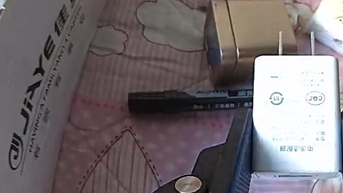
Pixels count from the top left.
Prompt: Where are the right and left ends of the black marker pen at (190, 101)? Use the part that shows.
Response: (253, 97) and (127, 104)

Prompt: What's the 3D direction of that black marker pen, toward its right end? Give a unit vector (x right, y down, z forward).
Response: (1.00, -0.06, 0.02)

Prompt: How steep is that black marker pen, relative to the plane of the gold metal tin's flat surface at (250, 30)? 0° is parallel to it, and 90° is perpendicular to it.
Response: 1°

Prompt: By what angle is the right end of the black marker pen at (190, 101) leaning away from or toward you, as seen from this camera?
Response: 4° away from me

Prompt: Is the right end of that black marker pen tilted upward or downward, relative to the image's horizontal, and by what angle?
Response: 3° upward

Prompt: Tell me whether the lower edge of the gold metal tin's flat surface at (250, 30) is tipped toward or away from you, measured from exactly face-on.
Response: toward me

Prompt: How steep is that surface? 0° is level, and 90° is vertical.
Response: 1°

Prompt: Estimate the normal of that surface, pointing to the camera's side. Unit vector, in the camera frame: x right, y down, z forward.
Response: (0.02, -0.35, -0.94)

